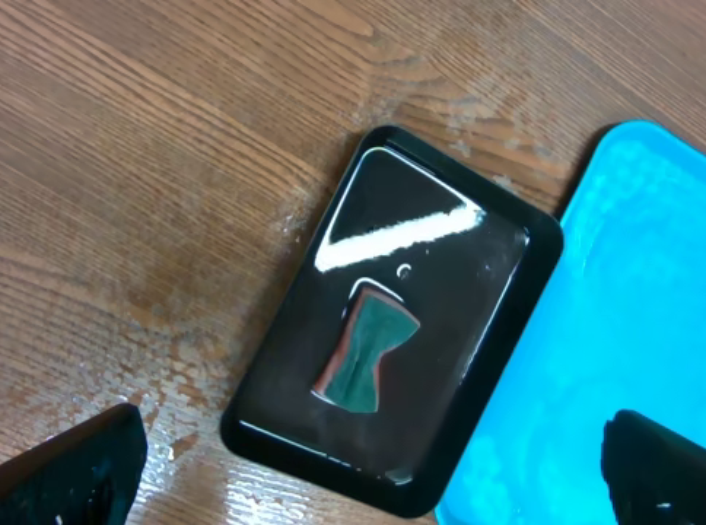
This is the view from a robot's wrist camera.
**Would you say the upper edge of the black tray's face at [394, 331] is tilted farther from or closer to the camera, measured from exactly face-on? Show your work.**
Normal (right, down, forward): [0.15, 0.07, -0.99]
Result: closer

